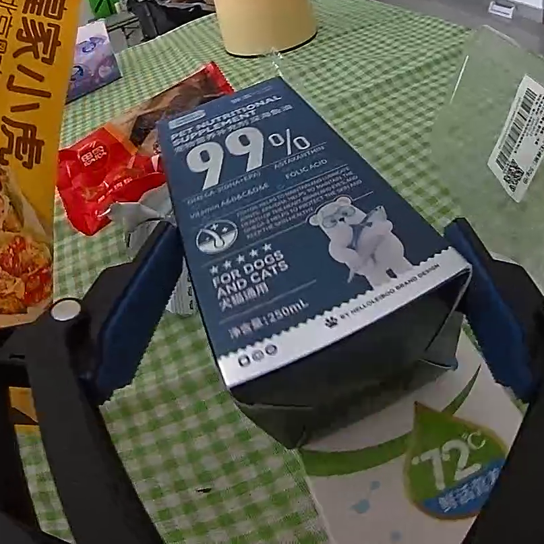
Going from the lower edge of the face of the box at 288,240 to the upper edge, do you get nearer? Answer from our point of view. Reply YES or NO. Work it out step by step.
Normal (right, down, forward): (-0.19, -0.57, -0.80)
Result: NO
